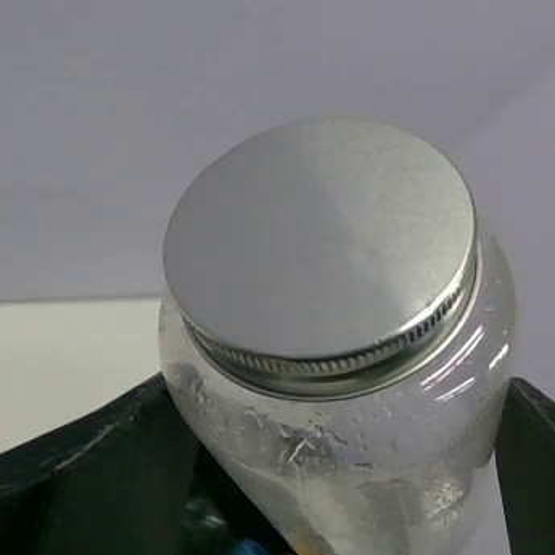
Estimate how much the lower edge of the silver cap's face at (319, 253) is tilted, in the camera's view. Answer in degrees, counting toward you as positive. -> 36
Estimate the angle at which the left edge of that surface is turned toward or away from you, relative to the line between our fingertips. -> 7 degrees away
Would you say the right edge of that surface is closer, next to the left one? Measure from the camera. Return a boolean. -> true
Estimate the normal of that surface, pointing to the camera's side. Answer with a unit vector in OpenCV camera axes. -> (-0.25, -0.55, -0.80)
